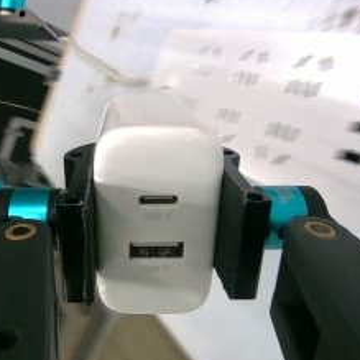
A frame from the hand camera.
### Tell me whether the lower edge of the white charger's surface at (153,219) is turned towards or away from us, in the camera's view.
Away.

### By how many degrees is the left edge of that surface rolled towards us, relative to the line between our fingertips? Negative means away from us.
-2

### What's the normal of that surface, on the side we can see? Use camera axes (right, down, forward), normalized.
(0.16, 0.28, -0.95)

